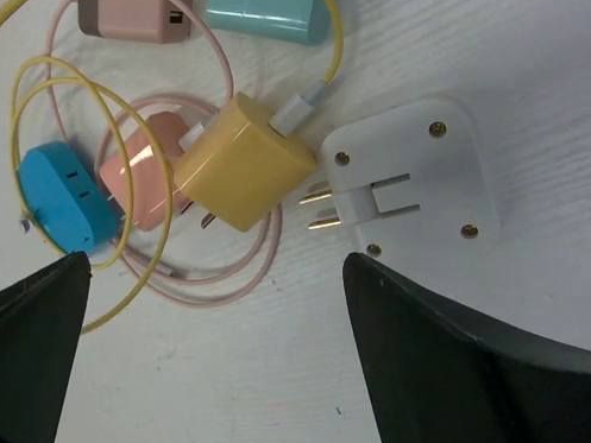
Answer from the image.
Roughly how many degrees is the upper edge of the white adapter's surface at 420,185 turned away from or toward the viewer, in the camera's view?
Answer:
Toward the viewer by 15 degrees
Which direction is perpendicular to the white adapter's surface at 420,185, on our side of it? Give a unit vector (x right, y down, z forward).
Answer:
x=-0.30, y=0.33, z=-0.90
